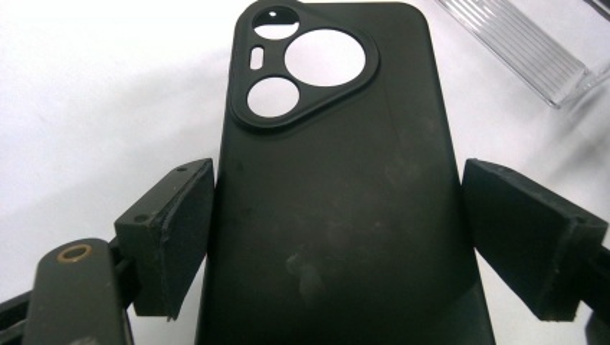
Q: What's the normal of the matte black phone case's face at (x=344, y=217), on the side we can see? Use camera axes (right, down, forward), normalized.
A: x=-0.03, y=-0.38, z=-0.93
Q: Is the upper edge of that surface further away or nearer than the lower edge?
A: Further away.
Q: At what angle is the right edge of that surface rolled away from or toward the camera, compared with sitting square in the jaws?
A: Toward by 1°.
